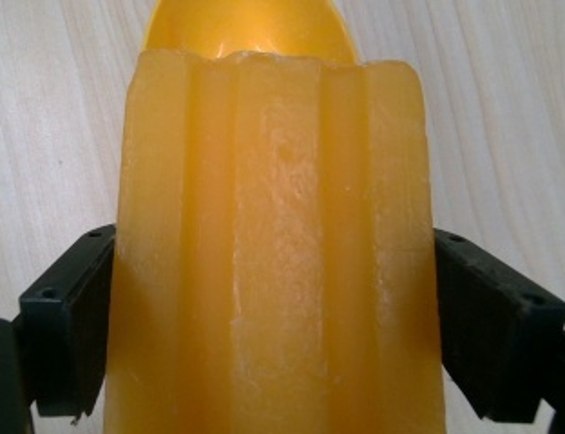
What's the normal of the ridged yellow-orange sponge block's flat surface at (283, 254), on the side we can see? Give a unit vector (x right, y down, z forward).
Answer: x=0.15, y=-0.11, z=-0.98
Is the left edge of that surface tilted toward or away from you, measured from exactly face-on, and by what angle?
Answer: 9 degrees toward
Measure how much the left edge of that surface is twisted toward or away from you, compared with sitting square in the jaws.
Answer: 0 degrees
